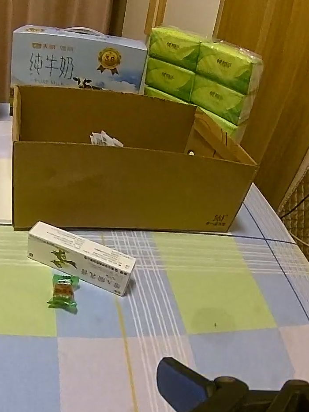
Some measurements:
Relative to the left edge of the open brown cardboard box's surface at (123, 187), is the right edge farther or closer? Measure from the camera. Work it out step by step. Normal (right, down, forward): (0.30, 0.63, -0.71)
Result: Farther
